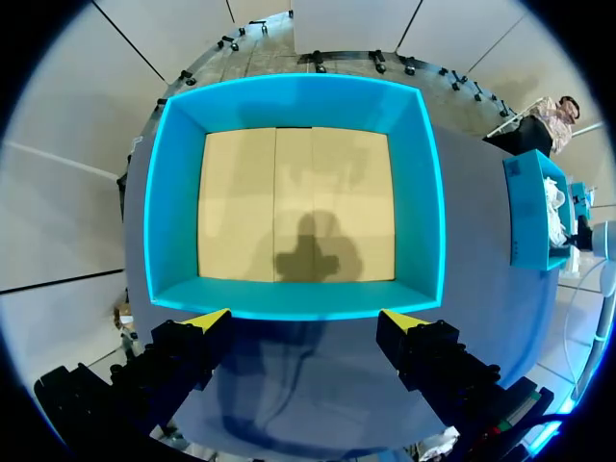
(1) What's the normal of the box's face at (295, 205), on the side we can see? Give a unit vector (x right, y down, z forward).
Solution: (0.01, -0.03, -1.00)
